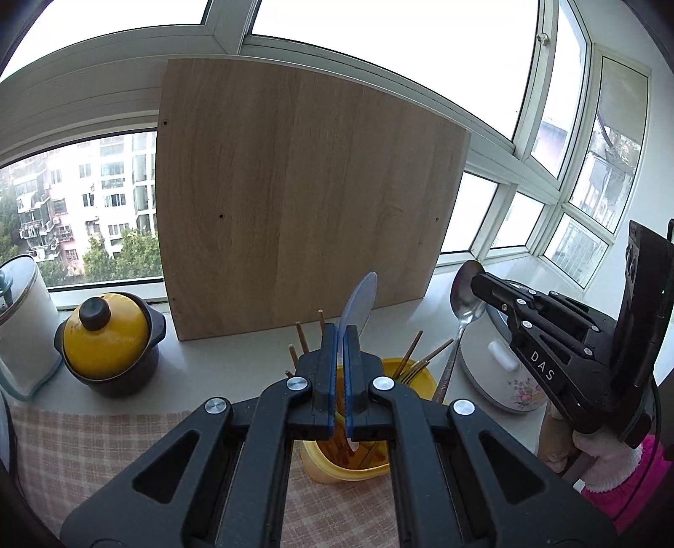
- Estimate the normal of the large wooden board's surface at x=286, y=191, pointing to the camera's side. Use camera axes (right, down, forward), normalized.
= [0.46, 0.49, -0.74]
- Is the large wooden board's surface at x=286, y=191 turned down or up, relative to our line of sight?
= down
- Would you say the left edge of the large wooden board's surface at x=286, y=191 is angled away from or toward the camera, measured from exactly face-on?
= toward
